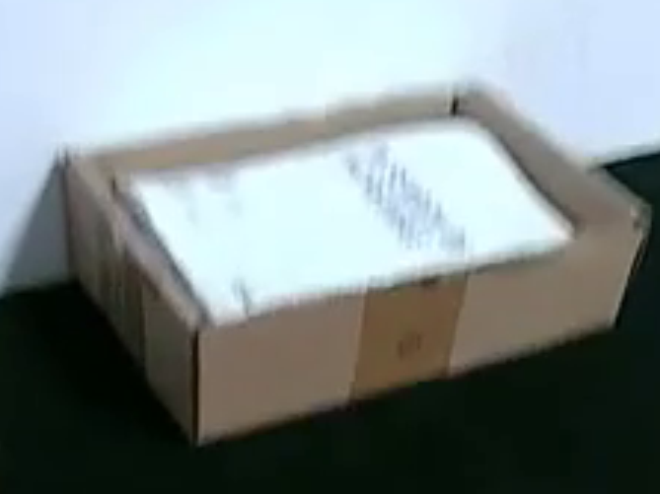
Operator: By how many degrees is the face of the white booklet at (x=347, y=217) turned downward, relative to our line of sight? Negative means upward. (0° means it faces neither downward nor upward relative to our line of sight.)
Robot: -57
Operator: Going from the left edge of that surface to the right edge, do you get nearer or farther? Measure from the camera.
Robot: farther
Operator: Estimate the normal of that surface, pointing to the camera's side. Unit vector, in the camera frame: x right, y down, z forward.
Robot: [0.10, -0.82, -0.56]
